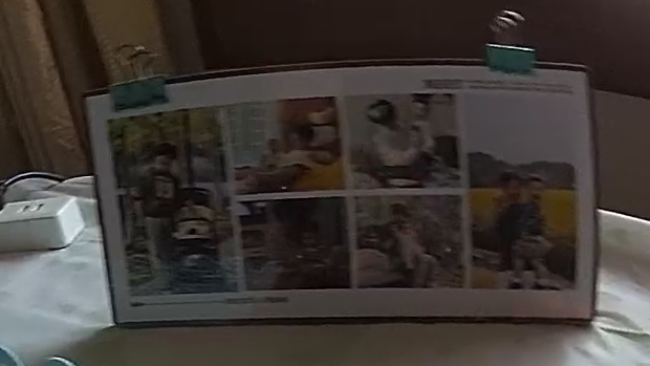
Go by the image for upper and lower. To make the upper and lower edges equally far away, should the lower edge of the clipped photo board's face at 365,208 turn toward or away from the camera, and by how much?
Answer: turn it toward the camera by 5°
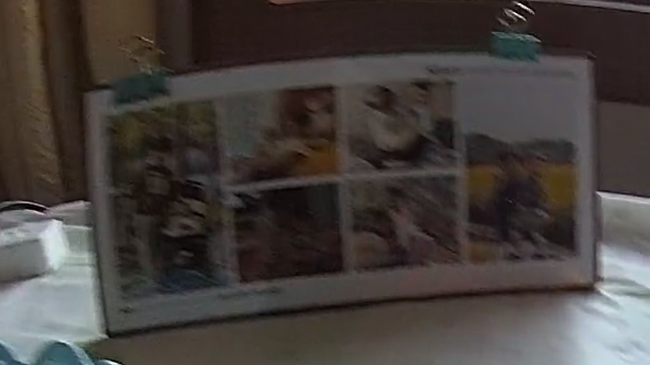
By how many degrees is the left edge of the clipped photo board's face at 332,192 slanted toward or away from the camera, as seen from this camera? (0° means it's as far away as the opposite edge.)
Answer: toward by 1°
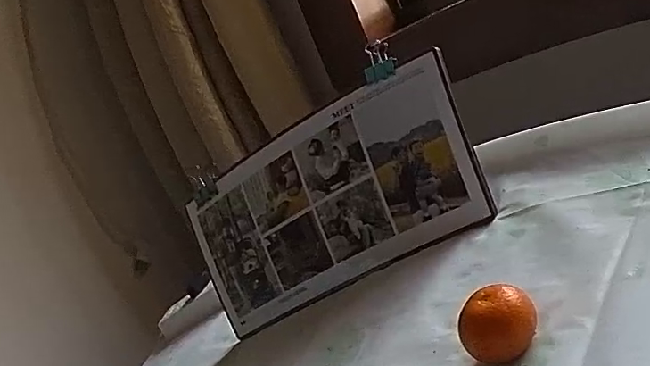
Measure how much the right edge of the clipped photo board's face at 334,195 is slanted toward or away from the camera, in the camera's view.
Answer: toward by 28°
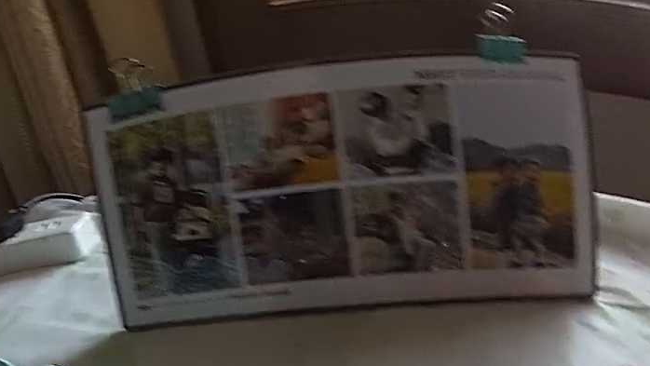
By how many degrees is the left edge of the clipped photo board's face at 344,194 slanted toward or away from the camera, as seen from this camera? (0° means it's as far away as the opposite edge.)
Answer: away by 1°
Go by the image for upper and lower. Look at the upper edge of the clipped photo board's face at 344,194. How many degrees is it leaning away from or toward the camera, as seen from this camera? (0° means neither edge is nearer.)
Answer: toward by 3°
